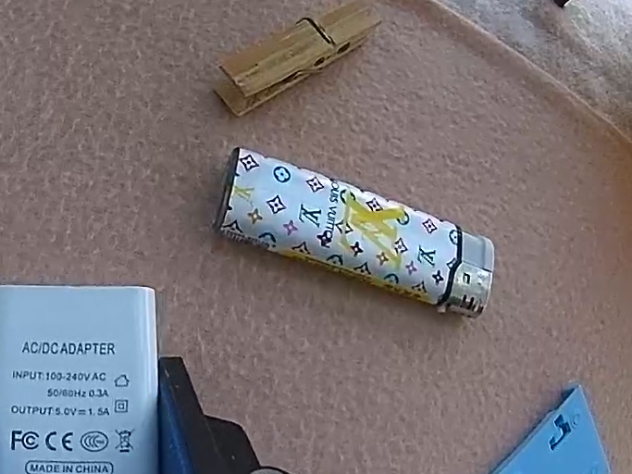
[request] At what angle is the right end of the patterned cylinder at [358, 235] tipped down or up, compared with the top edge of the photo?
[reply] down by 20°
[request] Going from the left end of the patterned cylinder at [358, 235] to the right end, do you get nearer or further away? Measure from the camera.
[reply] further away
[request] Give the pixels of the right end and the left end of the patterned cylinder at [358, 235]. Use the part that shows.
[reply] [492, 287] and [220, 187]
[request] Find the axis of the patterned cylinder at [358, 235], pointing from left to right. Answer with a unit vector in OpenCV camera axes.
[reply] [0.90, 0.30, 0.33]
